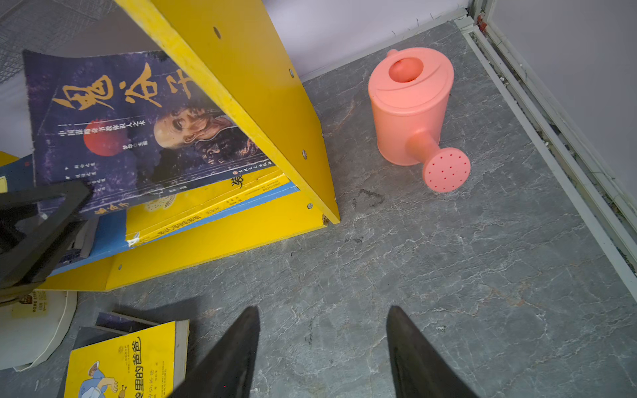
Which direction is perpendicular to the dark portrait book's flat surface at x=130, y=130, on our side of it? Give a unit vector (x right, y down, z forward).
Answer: x=0.19, y=-0.16, z=-0.97
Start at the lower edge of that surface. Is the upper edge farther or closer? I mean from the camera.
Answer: farther
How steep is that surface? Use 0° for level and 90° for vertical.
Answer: 33°
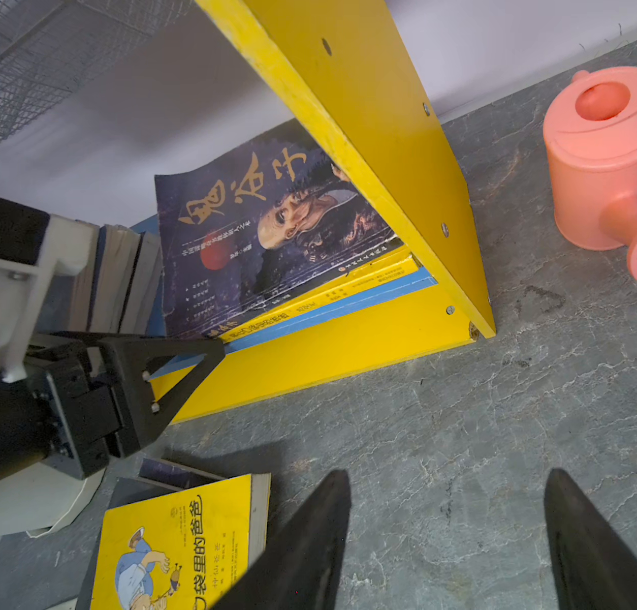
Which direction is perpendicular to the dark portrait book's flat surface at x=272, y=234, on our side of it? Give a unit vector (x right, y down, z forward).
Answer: x=-0.62, y=-0.26, z=-0.74
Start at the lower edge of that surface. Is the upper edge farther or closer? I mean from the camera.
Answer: farther
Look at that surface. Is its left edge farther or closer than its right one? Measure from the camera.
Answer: farther
